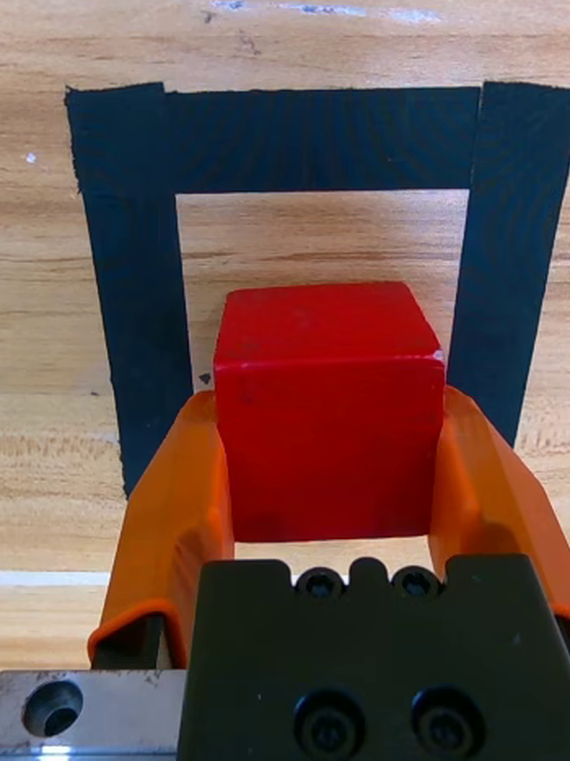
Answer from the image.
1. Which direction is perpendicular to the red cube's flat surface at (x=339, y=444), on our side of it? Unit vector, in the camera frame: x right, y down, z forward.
[-0.03, 0.47, -0.88]
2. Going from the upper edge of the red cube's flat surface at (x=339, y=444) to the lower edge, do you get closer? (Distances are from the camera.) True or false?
false
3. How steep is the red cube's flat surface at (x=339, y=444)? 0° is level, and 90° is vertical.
1°
